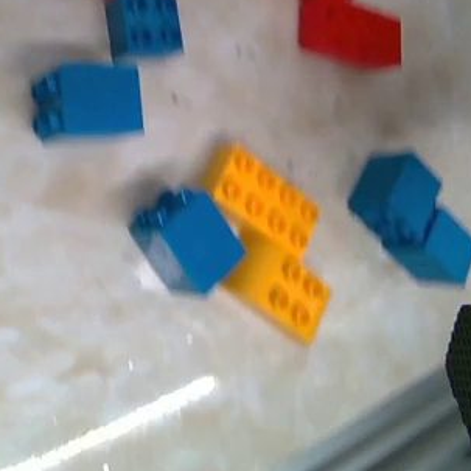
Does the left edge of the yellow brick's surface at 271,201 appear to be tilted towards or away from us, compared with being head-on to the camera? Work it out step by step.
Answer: Normal (right, down, forward): (0.54, 0.02, -0.84)
Result: towards us
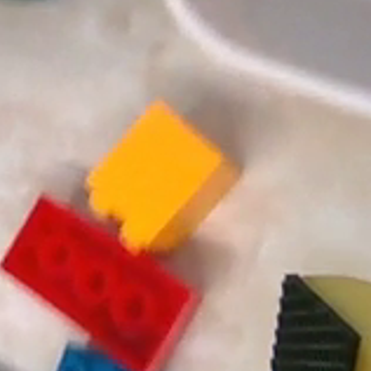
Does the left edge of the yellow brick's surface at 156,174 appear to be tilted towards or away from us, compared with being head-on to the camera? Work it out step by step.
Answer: Normal (right, down, forward): (-0.24, -0.16, -0.96)
Result: away from us
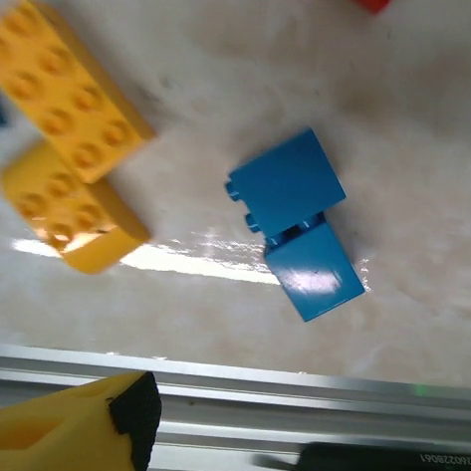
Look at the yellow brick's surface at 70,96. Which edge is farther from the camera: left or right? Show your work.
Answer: Normal (right, down, forward): (-0.11, 0.30, -0.95)
Result: the left edge
